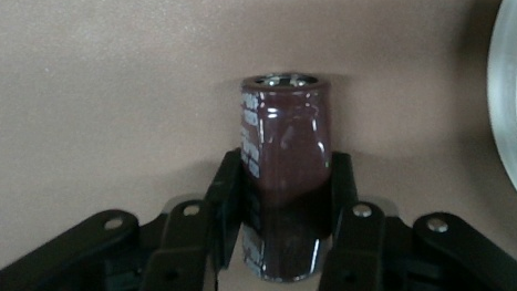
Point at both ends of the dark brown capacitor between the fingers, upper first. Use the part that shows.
(290, 73) and (281, 280)

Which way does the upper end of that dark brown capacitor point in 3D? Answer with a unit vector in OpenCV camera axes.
[0.03, -0.96, -0.29]

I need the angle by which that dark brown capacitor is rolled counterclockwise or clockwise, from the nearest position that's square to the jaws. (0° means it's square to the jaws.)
4° clockwise

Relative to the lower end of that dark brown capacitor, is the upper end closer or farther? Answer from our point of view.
closer

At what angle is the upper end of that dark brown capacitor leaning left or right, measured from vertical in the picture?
2° right

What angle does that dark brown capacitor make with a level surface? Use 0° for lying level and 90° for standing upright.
1°

